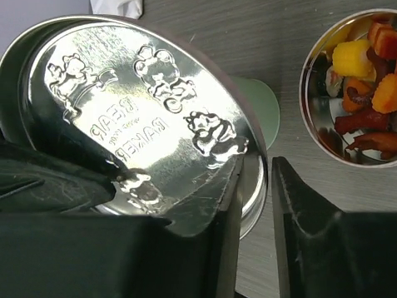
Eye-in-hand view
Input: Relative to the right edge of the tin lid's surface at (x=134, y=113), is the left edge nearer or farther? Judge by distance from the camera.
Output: farther
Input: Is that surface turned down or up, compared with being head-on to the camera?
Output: down
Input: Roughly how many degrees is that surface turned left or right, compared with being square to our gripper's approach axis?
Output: left by 14 deg
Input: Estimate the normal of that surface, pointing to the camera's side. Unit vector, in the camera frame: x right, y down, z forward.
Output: x=-0.39, y=0.48, z=-0.79
